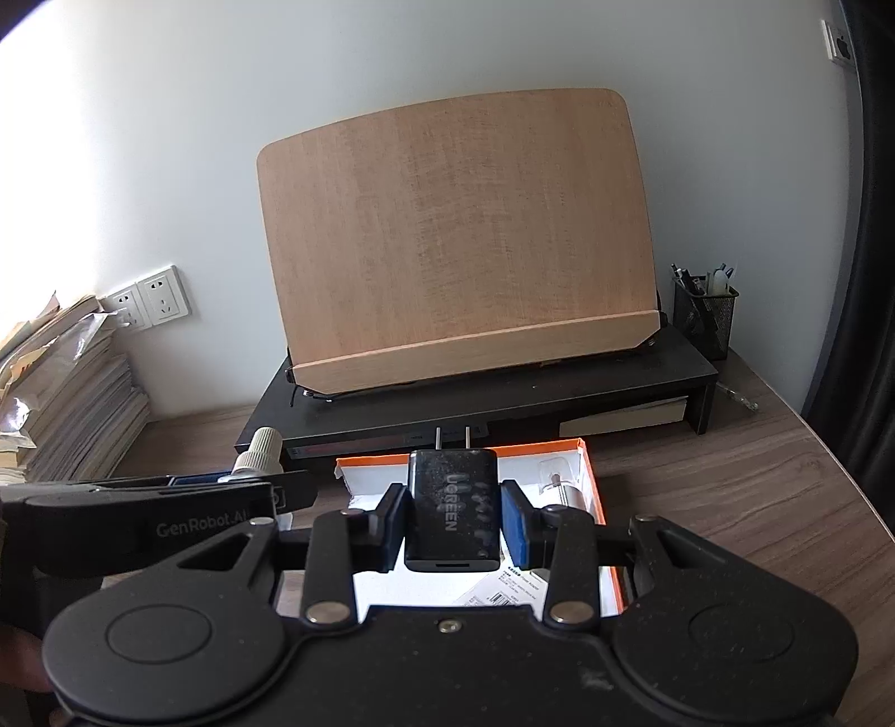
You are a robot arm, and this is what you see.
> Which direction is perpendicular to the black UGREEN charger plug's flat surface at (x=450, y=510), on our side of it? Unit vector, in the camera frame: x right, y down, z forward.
(-0.07, -0.68, -0.73)
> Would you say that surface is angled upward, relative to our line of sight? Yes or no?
Yes.
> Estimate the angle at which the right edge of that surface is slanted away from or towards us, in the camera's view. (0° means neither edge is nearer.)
4 deg towards us.
